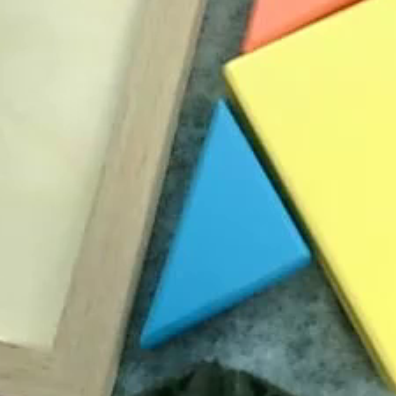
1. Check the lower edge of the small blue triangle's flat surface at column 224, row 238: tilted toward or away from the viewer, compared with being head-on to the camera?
toward
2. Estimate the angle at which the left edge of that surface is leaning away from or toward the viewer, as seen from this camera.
2 deg away
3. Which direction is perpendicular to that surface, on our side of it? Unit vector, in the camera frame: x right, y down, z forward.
(-0.07, -0.29, -0.95)
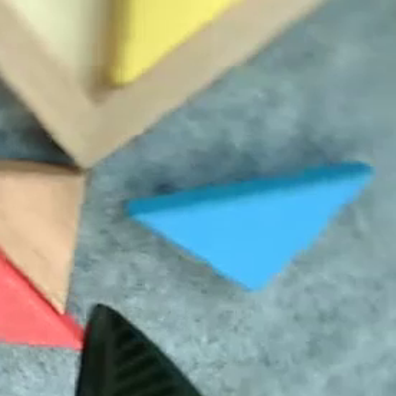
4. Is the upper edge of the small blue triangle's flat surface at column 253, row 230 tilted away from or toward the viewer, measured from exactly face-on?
toward
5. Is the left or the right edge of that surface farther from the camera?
right
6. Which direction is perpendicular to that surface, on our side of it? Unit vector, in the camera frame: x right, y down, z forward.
(0.30, 0.42, -0.86)
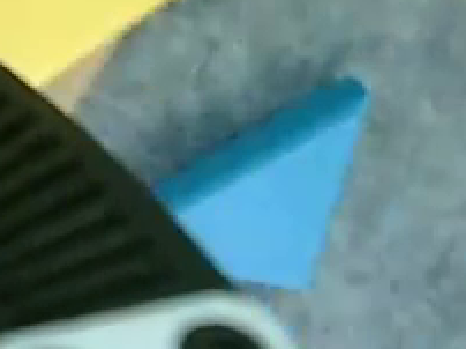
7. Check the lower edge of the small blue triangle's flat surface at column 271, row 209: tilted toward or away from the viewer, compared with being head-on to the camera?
away
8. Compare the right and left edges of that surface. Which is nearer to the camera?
left
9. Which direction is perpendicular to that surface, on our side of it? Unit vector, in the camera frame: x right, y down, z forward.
(0.27, 0.50, -0.82)
